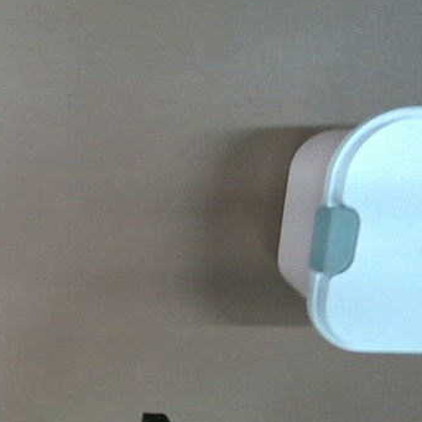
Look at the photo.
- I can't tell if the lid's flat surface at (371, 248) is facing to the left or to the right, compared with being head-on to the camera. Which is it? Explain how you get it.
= Normal (right, down, forward): x=0.32, y=0.17, z=-0.93
Result: Right
